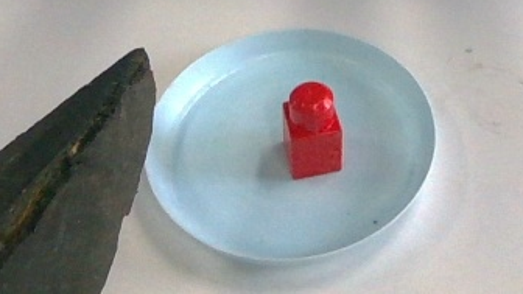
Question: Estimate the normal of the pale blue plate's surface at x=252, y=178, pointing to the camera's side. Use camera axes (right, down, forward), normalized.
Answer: x=-0.05, y=-0.64, z=-0.77

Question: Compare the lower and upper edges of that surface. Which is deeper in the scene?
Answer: upper

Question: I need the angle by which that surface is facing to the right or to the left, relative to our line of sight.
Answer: 5° left

